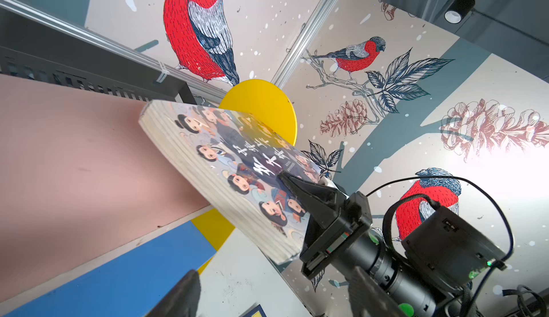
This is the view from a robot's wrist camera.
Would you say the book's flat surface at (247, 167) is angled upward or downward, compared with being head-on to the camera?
up

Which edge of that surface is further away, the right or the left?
right

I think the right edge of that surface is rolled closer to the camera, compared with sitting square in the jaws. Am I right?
no

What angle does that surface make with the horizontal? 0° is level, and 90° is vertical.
4°

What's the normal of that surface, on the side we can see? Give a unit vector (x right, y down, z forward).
(0.60, -0.73, -0.34)

